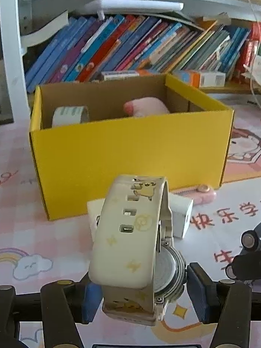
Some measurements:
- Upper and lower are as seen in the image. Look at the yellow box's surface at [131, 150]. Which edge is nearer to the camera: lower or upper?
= the upper edge
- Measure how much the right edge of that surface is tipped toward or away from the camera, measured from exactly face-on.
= away from the camera by 18°
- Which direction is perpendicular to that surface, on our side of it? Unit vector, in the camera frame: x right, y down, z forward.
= [0.28, 0.52, -0.81]
